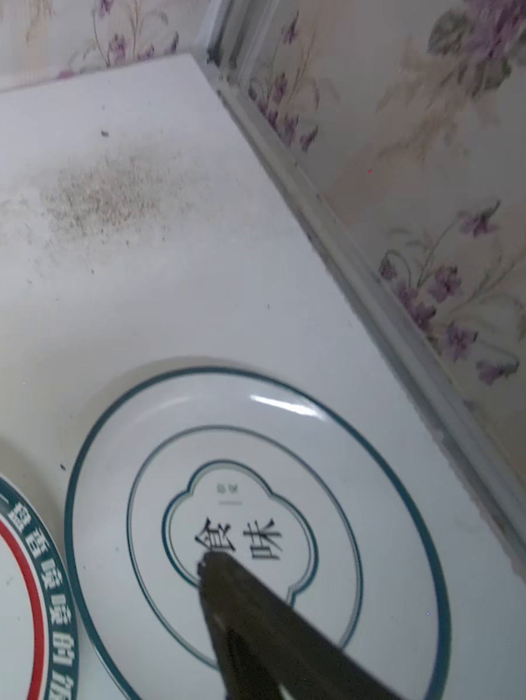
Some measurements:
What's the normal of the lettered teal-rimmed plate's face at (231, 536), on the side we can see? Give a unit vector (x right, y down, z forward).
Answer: [0.41, -0.43, -0.81]
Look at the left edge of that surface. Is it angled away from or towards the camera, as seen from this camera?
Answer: towards the camera
